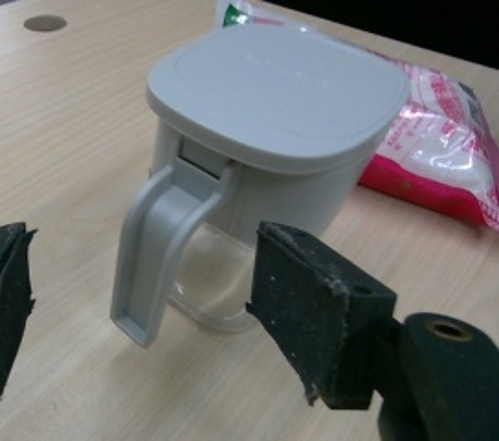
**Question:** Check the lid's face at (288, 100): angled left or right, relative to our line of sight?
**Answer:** right

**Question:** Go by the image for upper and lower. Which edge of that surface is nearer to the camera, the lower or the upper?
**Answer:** lower

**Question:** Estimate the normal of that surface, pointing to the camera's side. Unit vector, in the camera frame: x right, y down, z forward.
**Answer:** [0.26, -0.67, -0.70]

